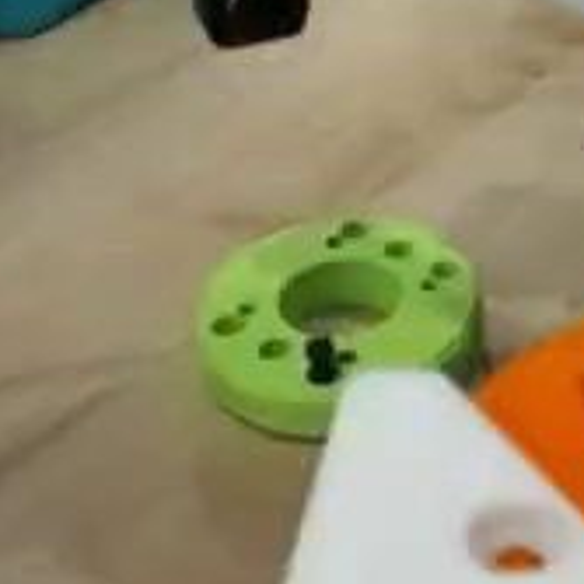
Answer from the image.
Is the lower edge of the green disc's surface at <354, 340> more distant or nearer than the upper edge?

nearer

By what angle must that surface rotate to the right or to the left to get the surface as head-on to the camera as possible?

turn it right by 9 degrees

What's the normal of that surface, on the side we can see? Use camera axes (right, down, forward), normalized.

x=-0.14, y=-0.76, z=-0.64

